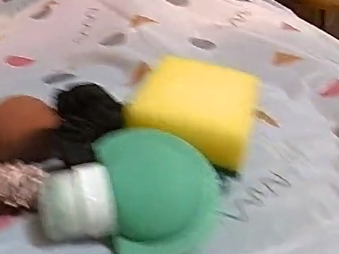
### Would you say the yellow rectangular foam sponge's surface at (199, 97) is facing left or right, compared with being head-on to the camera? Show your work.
Normal (right, down, forward): x=0.11, y=-0.85, z=-0.52
Result: right

